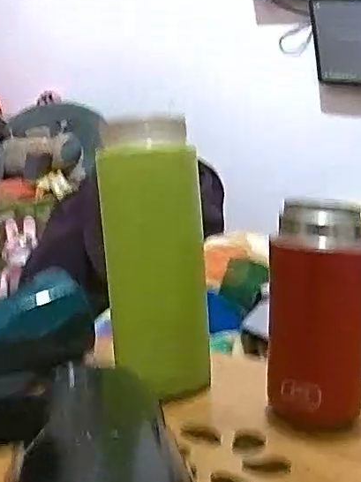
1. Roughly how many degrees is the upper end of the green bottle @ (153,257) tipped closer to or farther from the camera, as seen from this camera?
9 degrees closer
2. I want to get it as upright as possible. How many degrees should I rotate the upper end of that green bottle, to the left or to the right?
0 degrees
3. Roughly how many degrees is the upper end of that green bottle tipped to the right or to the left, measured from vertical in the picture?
4 degrees left
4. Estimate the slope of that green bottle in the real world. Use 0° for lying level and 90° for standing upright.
88 degrees
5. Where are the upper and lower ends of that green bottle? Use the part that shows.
(141,117) and (162,399)
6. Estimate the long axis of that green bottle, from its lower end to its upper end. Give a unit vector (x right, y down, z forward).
x=-0.04, y=-0.99, z=-0.11
